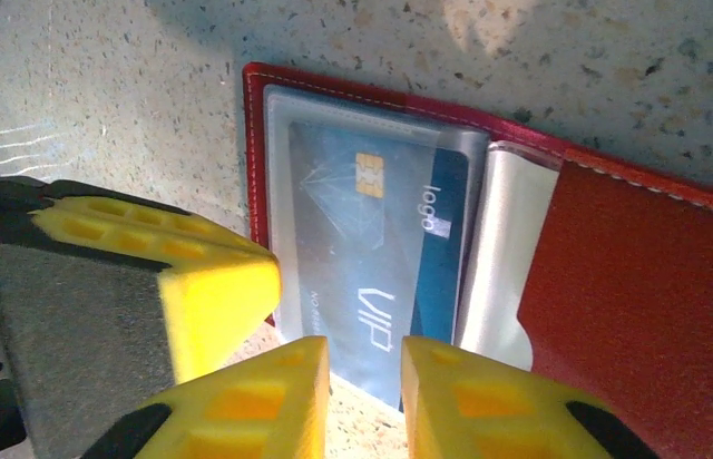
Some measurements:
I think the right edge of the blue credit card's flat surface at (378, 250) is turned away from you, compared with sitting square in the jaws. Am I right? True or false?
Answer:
False
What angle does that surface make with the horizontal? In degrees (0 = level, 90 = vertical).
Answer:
2°
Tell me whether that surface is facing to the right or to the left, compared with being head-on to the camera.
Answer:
To the left
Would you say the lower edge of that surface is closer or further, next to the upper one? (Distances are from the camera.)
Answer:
Further
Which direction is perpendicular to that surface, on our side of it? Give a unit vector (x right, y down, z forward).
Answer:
[-0.60, 0.37, -0.71]
